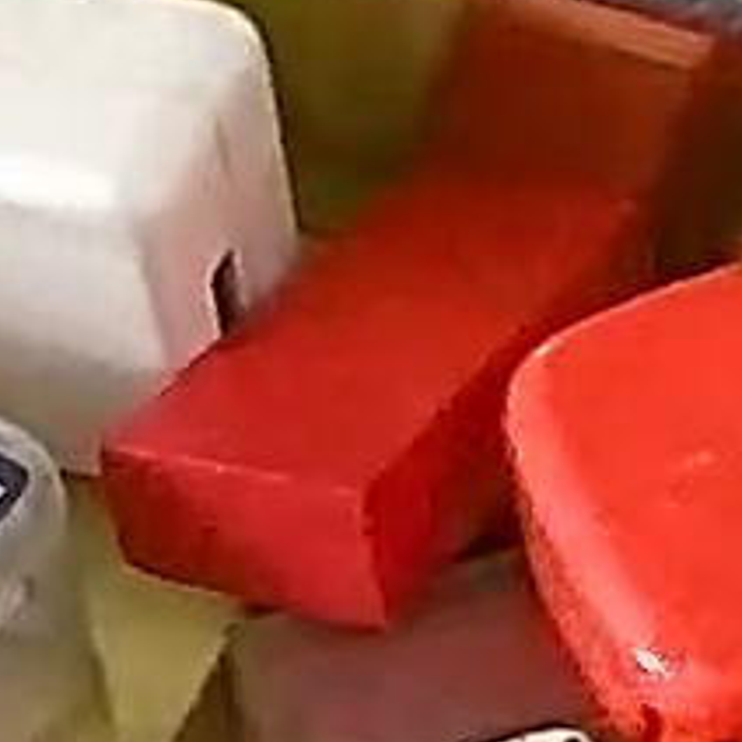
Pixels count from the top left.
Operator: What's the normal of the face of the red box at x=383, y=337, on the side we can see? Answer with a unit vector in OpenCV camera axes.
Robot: x=-0.09, y=-0.77, z=-0.63
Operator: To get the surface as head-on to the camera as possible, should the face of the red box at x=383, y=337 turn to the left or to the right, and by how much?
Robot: turn it 8 degrees right
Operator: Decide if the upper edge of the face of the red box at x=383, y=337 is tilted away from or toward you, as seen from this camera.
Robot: away
